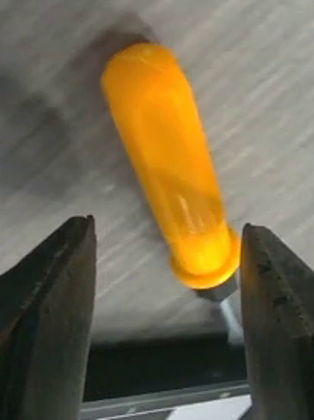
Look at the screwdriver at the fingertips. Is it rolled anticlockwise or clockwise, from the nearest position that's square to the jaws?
Anticlockwise
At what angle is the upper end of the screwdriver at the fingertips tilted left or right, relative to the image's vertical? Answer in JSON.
{"direction": "left", "degrees": 20}
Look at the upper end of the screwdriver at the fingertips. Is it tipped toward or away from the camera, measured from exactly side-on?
Toward
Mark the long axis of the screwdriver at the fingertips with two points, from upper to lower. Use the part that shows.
(127,47) and (237,343)
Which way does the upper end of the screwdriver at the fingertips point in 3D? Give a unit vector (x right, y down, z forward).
[-0.26, -0.61, -0.75]
